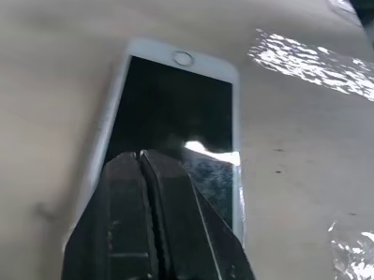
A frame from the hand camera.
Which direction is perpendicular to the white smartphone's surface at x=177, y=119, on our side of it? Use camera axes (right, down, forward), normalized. (0.31, -0.62, -0.72)
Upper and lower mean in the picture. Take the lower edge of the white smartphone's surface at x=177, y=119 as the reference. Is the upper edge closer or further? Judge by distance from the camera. further
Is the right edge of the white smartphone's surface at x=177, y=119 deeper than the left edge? yes
